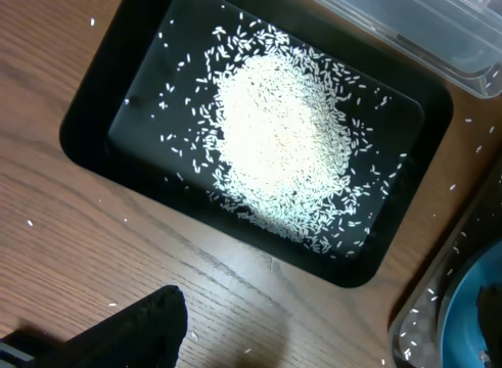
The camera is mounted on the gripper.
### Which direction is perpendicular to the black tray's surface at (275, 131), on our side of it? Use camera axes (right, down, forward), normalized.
(-0.16, 0.04, -0.99)

